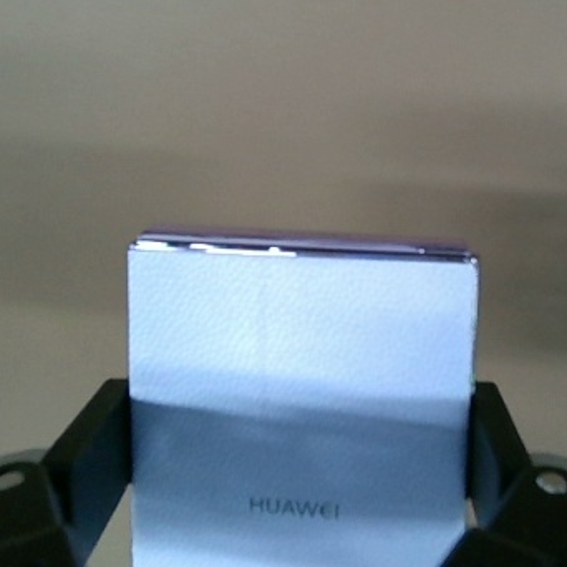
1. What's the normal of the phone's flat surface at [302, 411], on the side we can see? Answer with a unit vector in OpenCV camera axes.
[-0.14, 0.26, -0.96]
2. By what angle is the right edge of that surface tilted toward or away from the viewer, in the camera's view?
7 degrees toward.
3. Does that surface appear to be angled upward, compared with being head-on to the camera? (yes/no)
No.
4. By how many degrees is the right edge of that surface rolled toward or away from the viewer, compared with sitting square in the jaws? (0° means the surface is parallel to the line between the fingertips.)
3 degrees toward.
